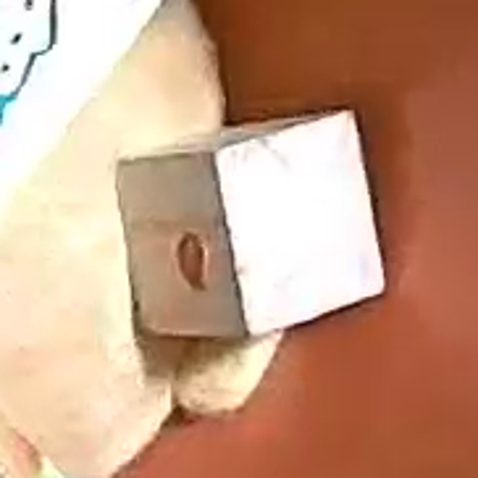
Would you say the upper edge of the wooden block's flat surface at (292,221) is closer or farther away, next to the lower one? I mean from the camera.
Closer.
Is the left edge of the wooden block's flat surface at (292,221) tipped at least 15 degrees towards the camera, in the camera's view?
Yes.
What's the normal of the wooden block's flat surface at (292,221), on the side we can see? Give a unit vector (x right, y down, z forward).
[0.59, 0.24, -0.77]
